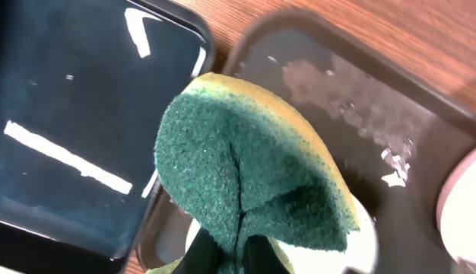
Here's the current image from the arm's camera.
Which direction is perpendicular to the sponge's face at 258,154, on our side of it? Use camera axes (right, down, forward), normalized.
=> x=-0.03, y=0.03, z=-1.00
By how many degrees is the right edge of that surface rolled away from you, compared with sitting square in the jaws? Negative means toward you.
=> -3
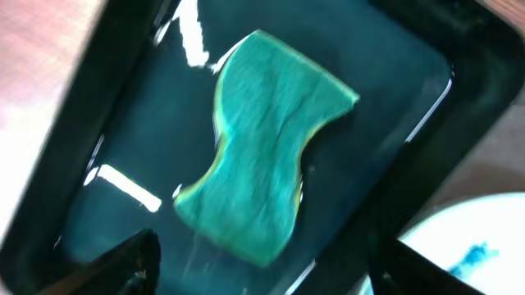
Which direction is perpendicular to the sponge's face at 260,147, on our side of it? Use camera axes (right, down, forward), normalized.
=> x=-0.04, y=0.24, z=-0.97
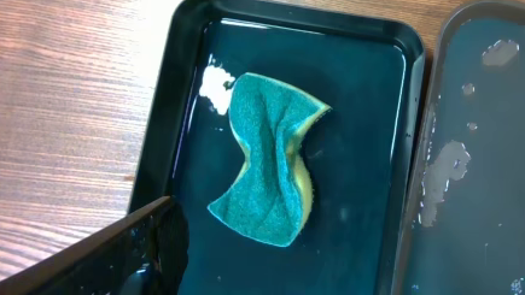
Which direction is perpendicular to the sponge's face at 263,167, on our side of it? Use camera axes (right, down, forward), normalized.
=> x=-0.27, y=0.04, z=-0.96
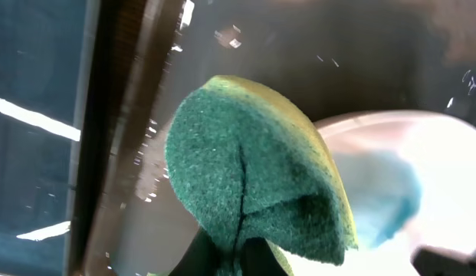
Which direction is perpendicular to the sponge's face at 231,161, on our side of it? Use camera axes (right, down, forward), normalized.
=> x=-0.15, y=-0.06, z=-0.99
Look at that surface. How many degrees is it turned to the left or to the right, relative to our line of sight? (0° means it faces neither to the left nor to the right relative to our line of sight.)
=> 10° to the left
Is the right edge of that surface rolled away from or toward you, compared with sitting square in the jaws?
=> toward me
